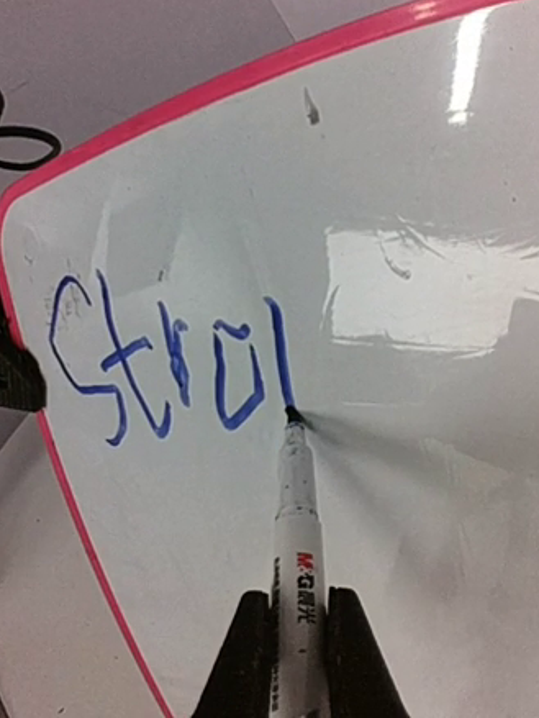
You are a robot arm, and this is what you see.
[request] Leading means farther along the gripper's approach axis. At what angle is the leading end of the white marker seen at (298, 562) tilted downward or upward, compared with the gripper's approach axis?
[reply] downward by 5°
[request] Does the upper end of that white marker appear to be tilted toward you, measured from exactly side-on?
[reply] no
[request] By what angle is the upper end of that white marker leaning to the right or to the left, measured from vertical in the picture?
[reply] to the left by 1°
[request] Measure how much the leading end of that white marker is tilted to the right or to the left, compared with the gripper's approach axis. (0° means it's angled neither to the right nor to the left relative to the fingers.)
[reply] to the left by 1°
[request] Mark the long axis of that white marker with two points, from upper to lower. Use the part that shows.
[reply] (295, 407) and (301, 717)
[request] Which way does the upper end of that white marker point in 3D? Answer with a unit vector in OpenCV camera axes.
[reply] [0.04, -0.42, 0.91]
